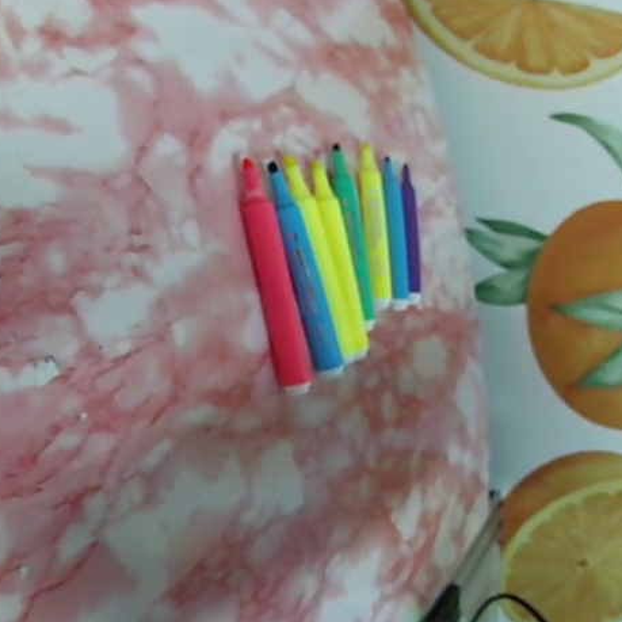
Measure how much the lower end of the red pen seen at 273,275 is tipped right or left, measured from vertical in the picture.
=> 12 degrees right
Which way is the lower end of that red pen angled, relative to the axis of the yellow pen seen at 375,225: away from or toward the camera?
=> away from the camera
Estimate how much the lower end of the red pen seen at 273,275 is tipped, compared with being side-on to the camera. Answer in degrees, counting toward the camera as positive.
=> -5
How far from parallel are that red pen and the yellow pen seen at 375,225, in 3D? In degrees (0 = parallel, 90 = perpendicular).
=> 19 degrees
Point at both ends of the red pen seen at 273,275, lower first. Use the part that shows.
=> 296,394 and 246,159
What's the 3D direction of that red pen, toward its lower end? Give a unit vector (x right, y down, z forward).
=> [0.18, 0.97, 0.15]
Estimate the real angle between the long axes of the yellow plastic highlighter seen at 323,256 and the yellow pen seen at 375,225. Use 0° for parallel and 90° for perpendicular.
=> 22 degrees
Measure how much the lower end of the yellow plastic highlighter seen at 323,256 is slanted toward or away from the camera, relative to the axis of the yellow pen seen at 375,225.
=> 19 degrees away from the camera
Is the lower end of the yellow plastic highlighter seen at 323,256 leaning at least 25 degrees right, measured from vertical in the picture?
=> no
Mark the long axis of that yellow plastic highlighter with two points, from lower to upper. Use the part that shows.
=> 351,360 and 290,155
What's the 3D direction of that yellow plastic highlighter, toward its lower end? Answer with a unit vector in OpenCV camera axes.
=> [0.27, 0.95, 0.16]
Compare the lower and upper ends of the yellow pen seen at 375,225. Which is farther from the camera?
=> the upper end
